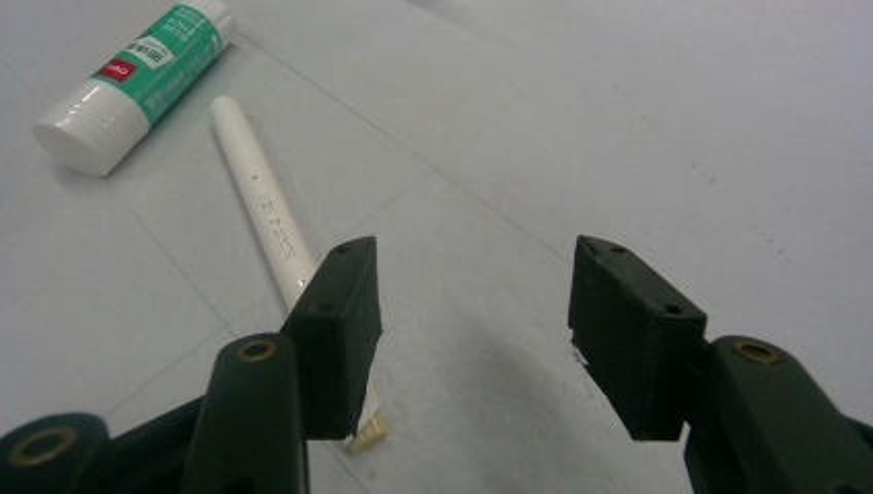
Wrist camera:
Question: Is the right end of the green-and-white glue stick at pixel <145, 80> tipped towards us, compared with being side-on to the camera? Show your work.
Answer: Ends: right <228, 7>; left <54, 159>
Axis, left to right (right, down, forward): (0.27, -0.78, 0.57)
Result: nope

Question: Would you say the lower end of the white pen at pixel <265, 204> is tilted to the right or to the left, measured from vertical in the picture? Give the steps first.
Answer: Ends: lower <309, 300>; upper <216, 97>
Result: right

